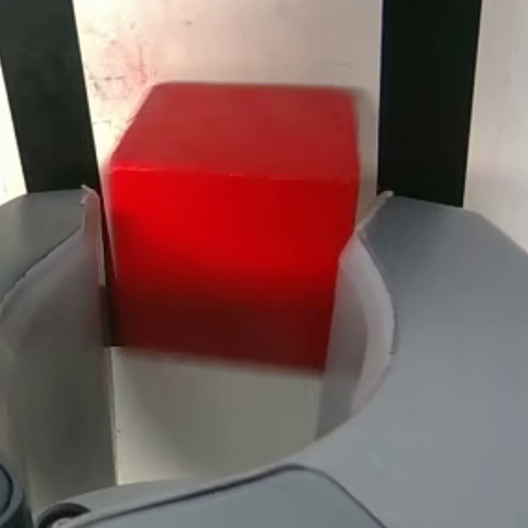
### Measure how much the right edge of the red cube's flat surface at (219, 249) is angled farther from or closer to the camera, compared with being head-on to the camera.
8 degrees closer.

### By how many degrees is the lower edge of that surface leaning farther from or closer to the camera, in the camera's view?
23 degrees farther.

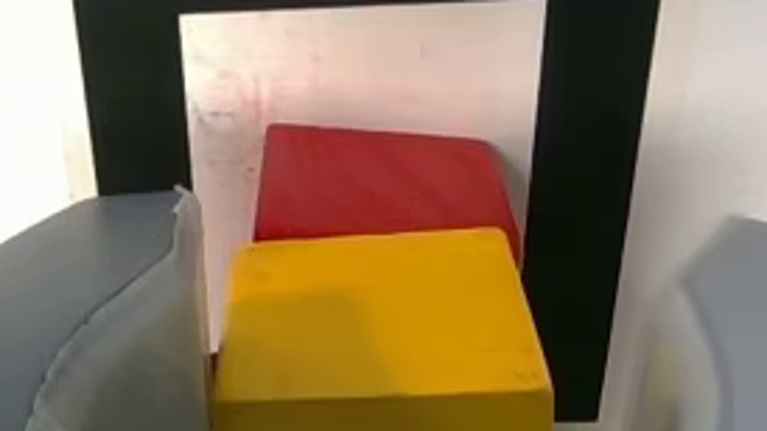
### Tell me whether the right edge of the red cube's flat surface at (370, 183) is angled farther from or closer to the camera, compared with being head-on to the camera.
Farther.

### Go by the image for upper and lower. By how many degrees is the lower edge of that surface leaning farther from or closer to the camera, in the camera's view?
60 degrees closer.

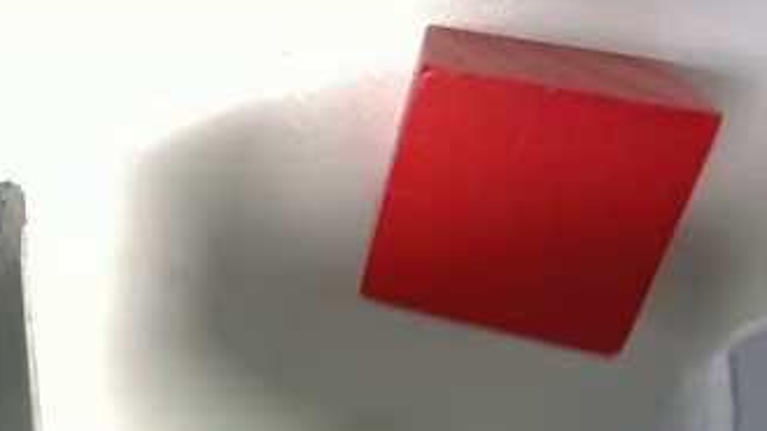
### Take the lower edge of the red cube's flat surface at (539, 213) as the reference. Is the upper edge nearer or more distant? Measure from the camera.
Nearer.

